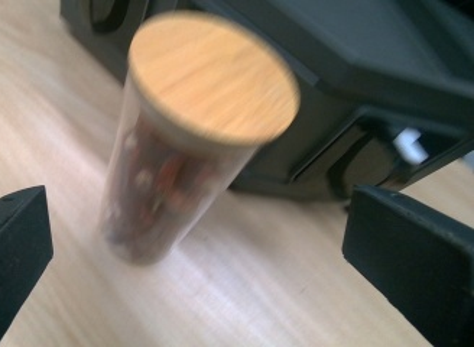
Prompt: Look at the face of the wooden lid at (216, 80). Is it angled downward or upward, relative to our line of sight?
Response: upward

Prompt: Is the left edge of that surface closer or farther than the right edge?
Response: closer

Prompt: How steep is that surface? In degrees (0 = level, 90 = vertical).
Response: 0 degrees

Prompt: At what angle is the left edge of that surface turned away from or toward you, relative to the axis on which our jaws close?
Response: 14 degrees toward me

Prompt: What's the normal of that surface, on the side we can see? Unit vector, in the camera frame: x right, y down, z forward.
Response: (0.42, -0.51, -0.75)

